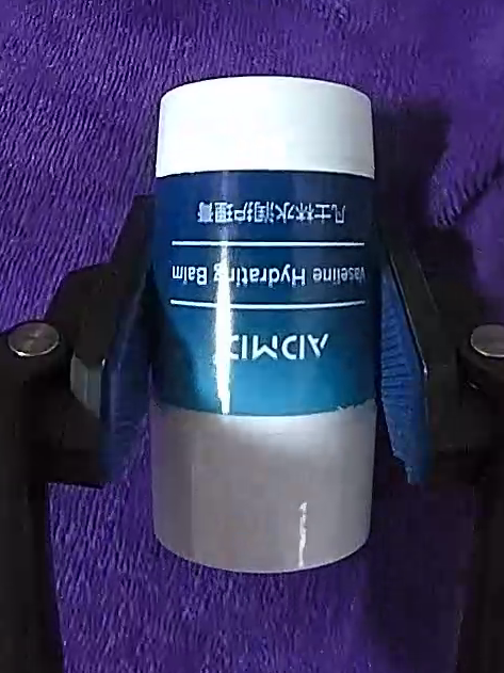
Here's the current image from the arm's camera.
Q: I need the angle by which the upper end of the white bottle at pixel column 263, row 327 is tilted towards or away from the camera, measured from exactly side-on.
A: 4° towards the camera
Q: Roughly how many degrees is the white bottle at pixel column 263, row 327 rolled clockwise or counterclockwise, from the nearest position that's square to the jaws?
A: 2° clockwise
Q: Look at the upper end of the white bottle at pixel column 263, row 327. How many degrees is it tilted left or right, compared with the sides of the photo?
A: 2° right
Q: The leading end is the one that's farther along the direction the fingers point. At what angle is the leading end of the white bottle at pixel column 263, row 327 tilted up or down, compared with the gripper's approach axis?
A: 54° up
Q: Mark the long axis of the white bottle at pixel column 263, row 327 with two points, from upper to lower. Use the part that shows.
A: column 270, row 78 and column 256, row 572
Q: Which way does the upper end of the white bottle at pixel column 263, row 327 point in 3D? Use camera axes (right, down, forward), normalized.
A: (0.03, -1.00, -0.08)
